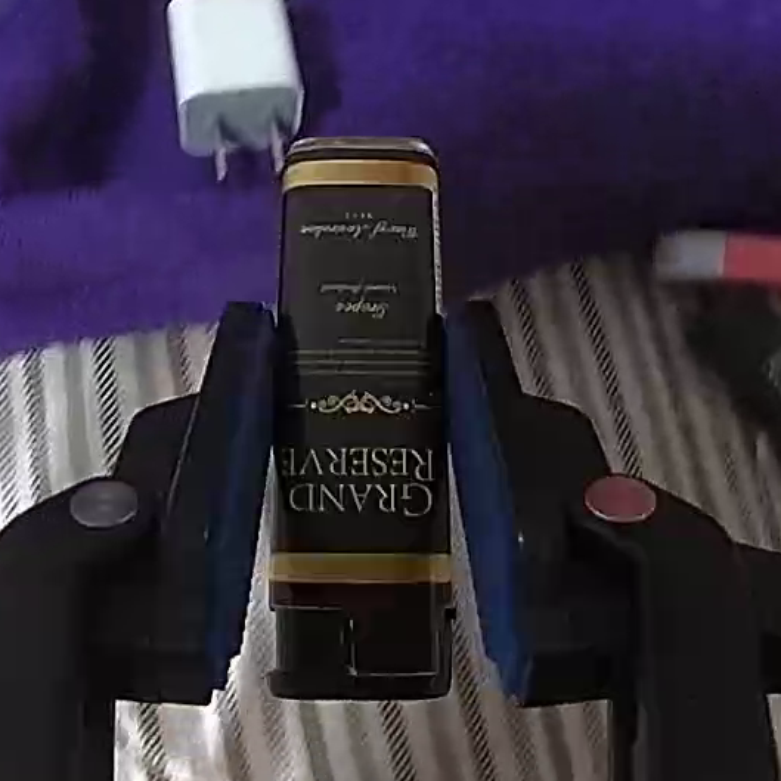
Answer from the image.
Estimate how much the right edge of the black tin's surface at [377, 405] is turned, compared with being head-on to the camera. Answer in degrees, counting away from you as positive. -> -1
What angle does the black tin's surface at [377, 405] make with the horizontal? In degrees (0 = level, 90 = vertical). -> 12°
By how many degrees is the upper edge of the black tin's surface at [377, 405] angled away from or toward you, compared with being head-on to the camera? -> away by 6°
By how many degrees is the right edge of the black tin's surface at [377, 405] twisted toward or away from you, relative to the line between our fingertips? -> toward by 3°
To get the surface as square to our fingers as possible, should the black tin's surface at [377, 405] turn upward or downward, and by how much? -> turn it down by 41°
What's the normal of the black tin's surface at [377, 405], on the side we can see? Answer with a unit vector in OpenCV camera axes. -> (0.00, -0.13, -0.99)
